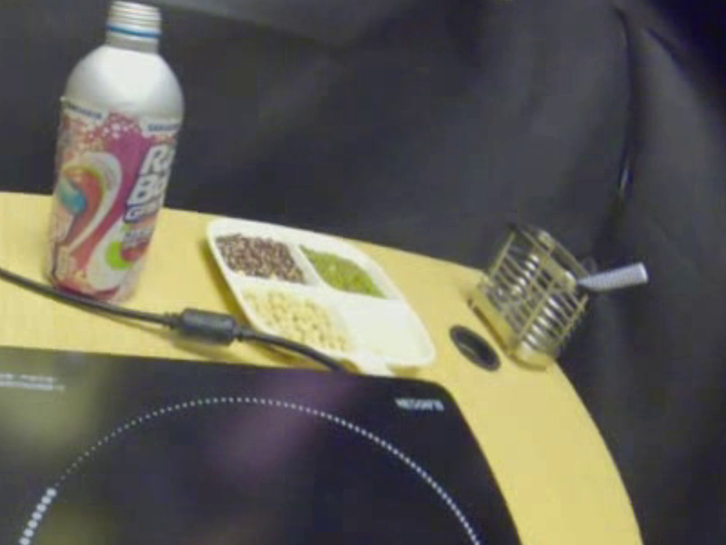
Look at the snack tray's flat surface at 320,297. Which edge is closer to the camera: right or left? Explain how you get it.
Normal (right, down, forward): (0.43, -0.80, -0.42)
Result: left

